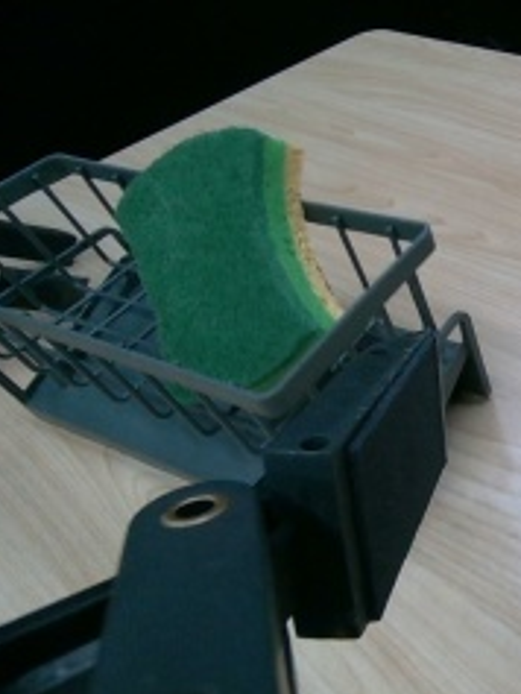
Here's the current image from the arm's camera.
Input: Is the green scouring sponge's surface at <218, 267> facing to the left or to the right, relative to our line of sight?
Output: left
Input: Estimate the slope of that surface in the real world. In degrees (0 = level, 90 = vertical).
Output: 45°
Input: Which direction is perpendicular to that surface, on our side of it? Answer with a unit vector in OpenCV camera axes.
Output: [-0.71, 0.00, -0.70]
